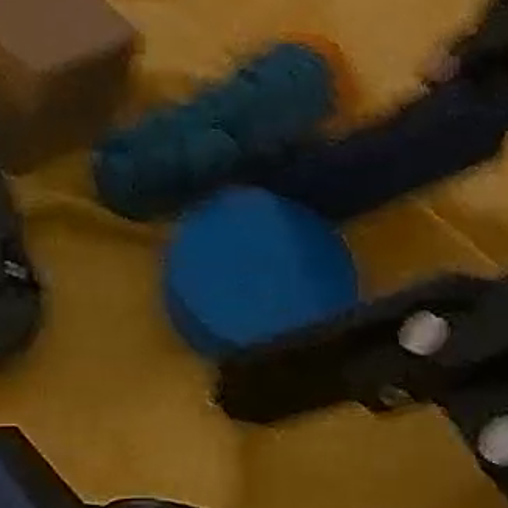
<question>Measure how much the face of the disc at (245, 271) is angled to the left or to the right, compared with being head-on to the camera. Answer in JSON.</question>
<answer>{"direction": "right", "degrees": 9}</answer>
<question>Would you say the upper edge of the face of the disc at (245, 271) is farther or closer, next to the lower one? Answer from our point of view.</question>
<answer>Farther</answer>
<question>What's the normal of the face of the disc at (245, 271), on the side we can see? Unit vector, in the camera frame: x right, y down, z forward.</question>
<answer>(0.15, -0.44, -0.88)</answer>
